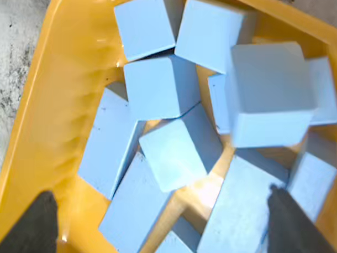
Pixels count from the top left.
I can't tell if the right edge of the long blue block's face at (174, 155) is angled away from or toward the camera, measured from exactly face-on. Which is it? Toward
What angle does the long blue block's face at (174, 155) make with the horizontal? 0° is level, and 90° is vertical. 7°
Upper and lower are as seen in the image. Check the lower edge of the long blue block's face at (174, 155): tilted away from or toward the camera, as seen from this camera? Away
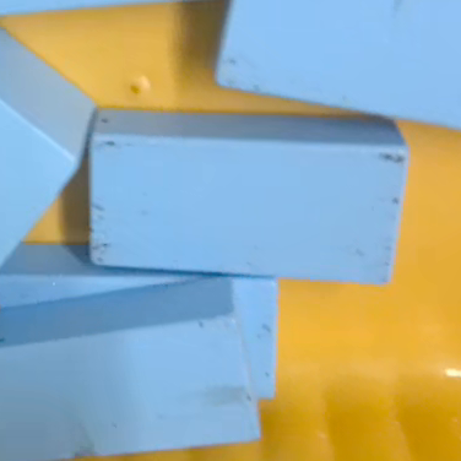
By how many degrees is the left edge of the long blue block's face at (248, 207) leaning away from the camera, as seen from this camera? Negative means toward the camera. -5
